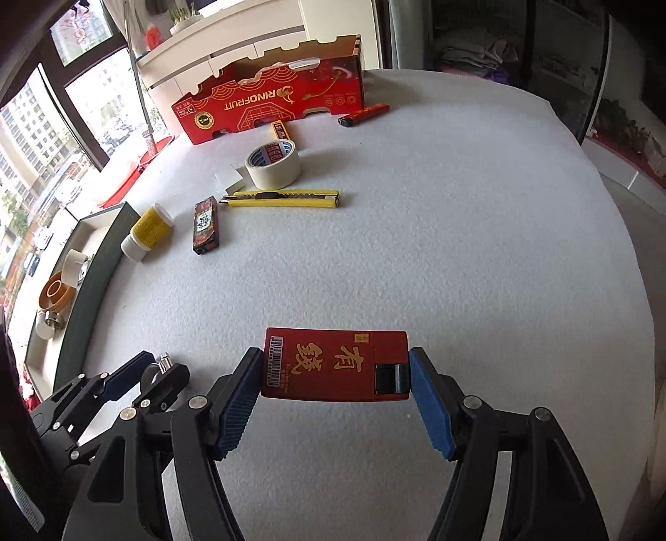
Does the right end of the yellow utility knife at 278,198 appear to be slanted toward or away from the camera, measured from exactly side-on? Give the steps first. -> Ends: right 338,199; left 219,200
Axis, left to right (right, down, forward): x=0.96, y=0.11, z=-0.26
Result: toward
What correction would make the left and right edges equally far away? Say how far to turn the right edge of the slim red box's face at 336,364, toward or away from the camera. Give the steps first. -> Normal (right, down, forward): x=-0.02, y=-0.54, z=-0.84
Result: 0 degrees
